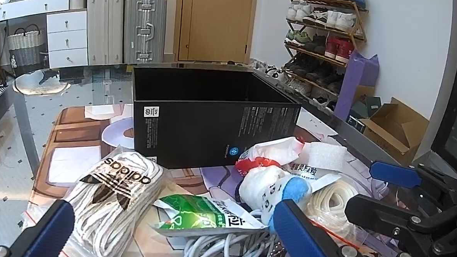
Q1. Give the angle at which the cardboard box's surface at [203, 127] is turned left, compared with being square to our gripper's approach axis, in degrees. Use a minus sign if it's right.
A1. -10

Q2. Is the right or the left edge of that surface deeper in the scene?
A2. Right.

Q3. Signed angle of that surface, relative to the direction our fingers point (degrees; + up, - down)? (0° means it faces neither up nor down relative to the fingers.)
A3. -14

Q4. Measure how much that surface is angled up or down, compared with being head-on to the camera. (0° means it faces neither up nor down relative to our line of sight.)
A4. 29 deg down.

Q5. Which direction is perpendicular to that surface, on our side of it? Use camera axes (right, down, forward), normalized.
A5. x=0.37, y=0.48, z=-0.80

